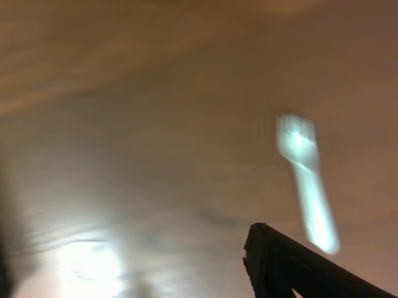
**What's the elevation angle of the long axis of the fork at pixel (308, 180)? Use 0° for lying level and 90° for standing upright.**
0°

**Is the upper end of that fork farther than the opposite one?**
No

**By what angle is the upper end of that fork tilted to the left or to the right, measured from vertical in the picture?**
Left by 13°

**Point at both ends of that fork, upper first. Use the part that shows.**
(293, 113) and (325, 254)

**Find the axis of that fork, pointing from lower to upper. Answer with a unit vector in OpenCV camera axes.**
(-0.24, -0.95, -0.20)

